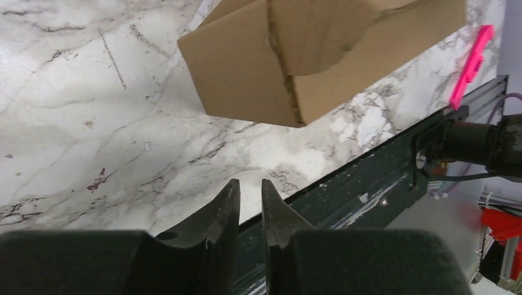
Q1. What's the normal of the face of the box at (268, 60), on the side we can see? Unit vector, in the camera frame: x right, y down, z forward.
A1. [-0.73, 0.49, -0.47]

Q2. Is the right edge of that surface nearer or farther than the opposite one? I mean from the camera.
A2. Nearer

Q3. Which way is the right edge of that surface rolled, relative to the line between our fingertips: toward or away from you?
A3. Toward

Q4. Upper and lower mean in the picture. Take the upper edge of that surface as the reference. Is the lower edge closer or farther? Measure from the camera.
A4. Farther

